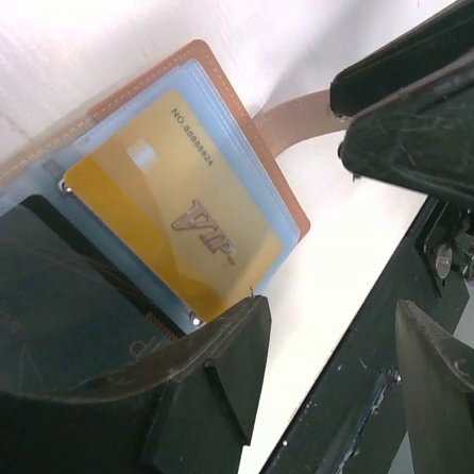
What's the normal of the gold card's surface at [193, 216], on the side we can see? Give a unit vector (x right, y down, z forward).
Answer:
x=0.62, y=0.01, z=-0.78
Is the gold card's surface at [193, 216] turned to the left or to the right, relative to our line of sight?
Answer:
right
